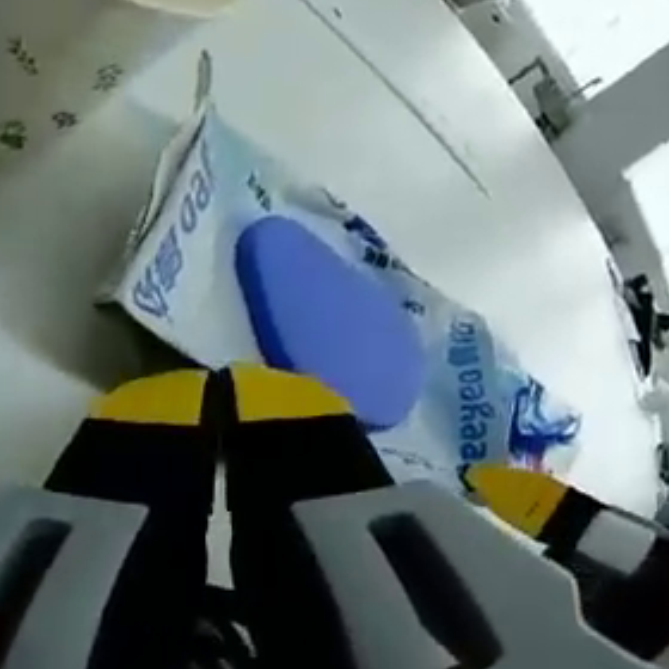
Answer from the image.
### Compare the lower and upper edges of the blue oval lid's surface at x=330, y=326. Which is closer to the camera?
the lower edge

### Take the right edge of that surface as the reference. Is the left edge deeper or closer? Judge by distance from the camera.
closer

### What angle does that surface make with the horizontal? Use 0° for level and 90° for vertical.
3°

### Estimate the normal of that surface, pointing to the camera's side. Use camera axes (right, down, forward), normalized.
[0.74, -0.30, -0.60]

